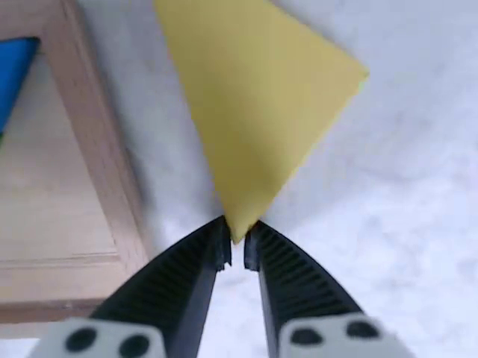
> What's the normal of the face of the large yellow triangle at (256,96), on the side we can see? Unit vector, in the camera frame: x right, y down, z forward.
(-0.05, 0.45, -0.89)
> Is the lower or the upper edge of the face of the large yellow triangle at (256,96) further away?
Lower.
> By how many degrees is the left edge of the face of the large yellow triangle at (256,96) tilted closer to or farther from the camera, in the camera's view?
0°.
